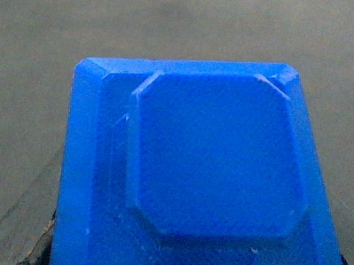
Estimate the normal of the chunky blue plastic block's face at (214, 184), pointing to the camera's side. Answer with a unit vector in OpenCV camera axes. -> [0.14, -0.12, -0.98]
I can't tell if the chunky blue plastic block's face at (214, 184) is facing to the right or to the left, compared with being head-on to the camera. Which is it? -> right
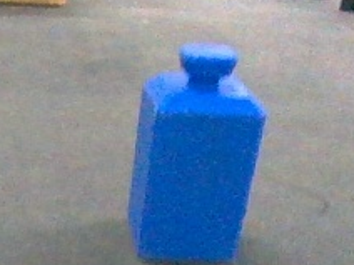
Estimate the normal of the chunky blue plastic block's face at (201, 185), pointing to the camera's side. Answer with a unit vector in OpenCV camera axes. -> [0.17, 0.31, -0.93]
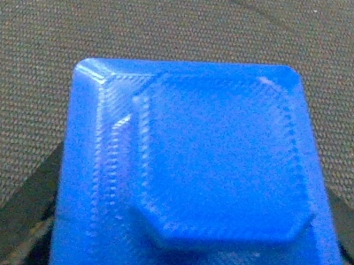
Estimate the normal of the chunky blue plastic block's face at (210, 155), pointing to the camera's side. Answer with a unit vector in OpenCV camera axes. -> [0.24, -0.35, -0.91]
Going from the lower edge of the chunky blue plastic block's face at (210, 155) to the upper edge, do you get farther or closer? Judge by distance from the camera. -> farther
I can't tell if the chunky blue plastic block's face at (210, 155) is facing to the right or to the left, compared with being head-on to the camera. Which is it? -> right
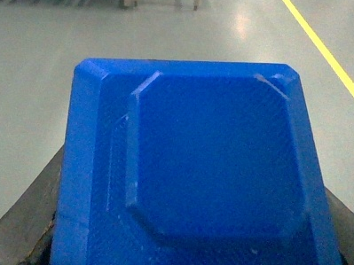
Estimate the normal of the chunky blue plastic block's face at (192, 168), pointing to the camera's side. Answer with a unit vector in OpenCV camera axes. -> [0.19, 0.01, -0.98]
